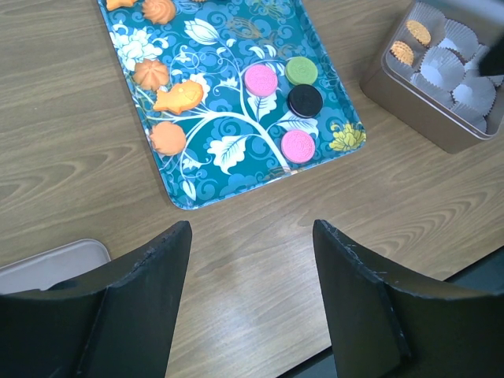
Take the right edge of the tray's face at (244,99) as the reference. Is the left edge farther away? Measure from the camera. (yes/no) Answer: No
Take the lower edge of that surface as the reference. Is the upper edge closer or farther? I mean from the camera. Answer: Farther
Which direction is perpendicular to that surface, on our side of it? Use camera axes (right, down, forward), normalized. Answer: x=0.20, y=-0.25, z=-0.95
